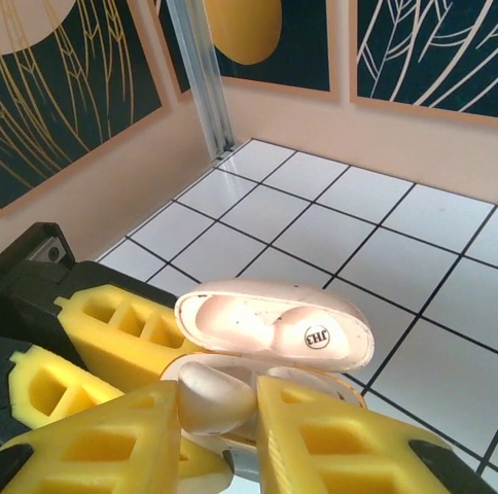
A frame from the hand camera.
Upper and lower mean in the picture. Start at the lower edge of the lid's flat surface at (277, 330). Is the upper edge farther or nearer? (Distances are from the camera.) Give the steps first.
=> Normal (right, down, forward): x=-0.21, y=0.18, z=-0.96
Result: Nearer
